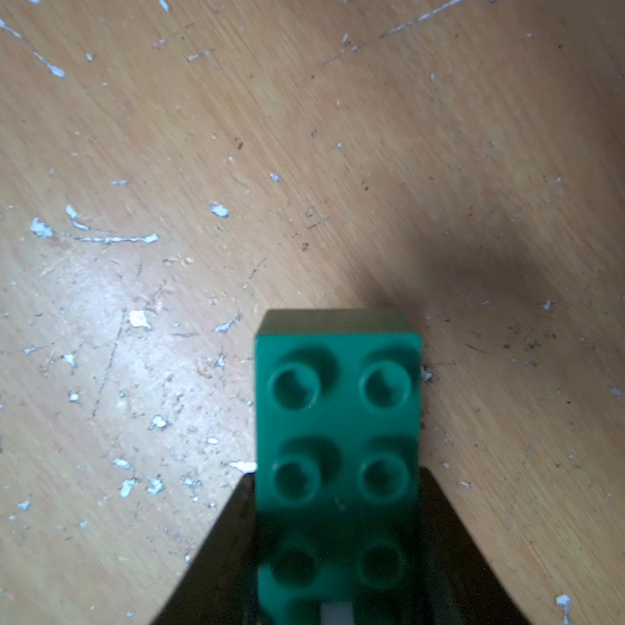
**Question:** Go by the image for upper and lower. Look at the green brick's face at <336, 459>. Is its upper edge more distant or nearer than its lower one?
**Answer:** nearer

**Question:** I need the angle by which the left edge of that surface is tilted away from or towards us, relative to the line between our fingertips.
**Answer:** towards by 2 degrees

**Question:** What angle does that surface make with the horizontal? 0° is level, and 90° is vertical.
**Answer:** 3 degrees

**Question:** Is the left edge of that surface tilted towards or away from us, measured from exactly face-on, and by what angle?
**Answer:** towards by 3 degrees

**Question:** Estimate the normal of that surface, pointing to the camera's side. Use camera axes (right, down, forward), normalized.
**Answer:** [-0.01, 0.17, -0.99]

